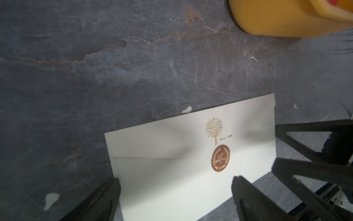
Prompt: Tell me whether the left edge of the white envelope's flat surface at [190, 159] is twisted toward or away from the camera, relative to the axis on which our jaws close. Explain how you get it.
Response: Normal (right, down, forward): x=0.44, y=0.08, z=-0.89
Line between the fingertips: x=1.00, y=0.00, z=0.01
Result: Toward

